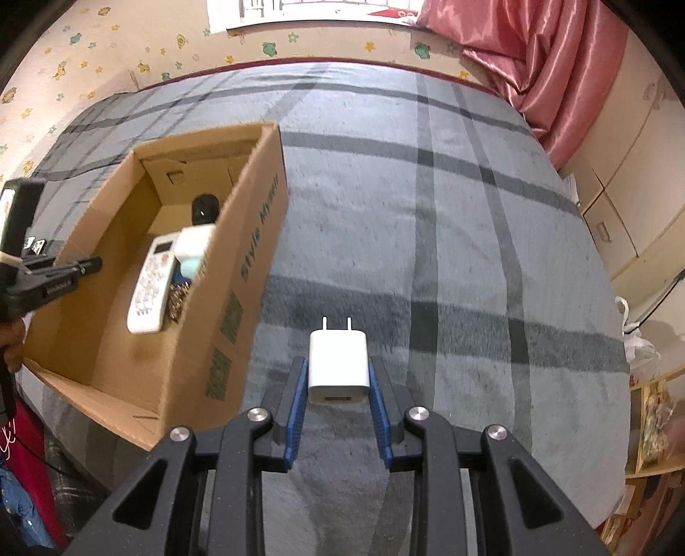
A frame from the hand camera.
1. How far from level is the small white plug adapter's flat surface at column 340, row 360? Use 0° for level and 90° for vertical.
13 degrees
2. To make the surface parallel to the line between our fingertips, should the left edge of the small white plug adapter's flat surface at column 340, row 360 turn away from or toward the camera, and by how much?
Turn it away from the camera by 4 degrees
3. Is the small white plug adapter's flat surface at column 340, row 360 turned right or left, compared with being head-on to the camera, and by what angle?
Right by 5 degrees
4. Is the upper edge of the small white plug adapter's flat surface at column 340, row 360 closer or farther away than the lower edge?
Farther away
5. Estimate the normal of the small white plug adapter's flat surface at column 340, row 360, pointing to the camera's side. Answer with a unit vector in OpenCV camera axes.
x=0.09, y=-0.69, z=-0.72
